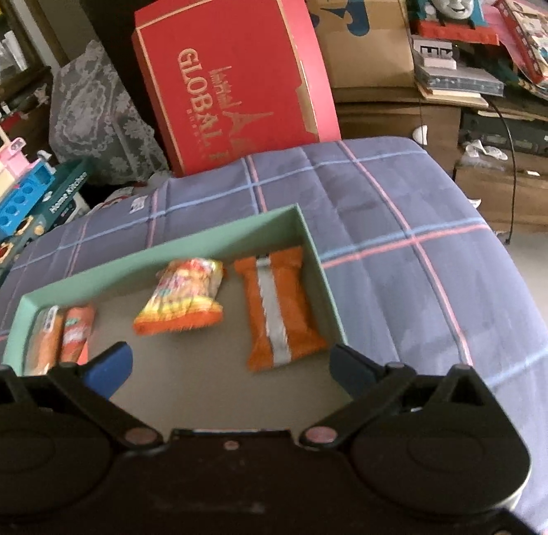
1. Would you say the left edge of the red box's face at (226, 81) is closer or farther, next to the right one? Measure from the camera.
farther
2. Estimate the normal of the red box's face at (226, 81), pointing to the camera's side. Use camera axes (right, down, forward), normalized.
x=-0.10, y=0.55, z=-0.83
